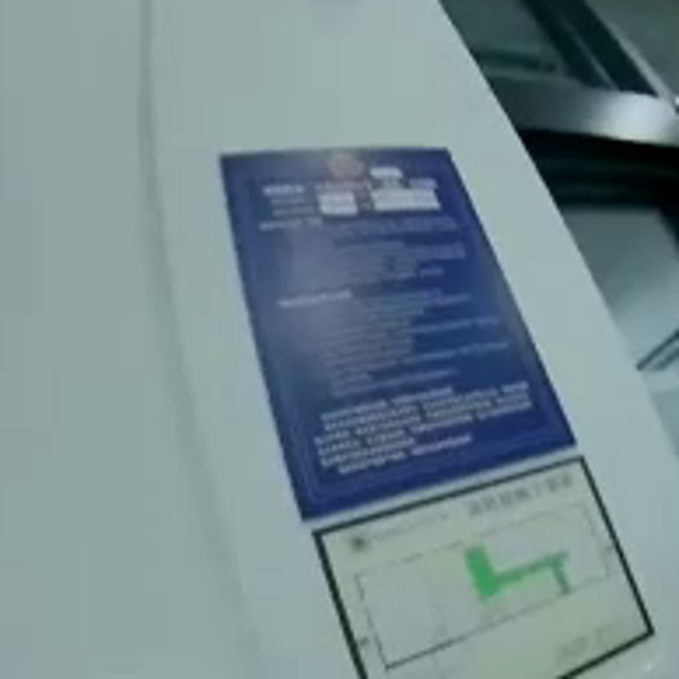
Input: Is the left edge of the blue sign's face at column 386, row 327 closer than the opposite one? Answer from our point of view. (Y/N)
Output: Y
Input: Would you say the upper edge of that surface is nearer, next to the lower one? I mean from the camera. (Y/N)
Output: N
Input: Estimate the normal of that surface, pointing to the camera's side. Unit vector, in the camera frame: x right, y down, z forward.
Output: [0.08, -0.53, -0.85]
